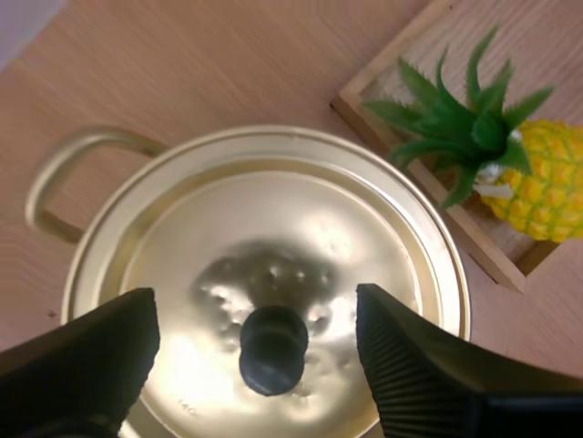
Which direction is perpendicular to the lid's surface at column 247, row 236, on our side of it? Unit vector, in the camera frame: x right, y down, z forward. [0.04, 0.08, -1.00]
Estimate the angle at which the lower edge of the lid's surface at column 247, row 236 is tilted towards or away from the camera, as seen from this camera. Away by 8 deg.
